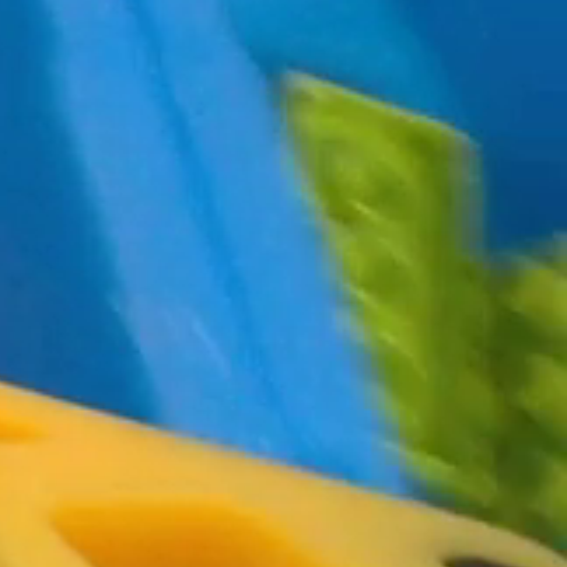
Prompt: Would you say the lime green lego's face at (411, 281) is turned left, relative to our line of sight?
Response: No.

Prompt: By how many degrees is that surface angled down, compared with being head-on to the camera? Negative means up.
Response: -19

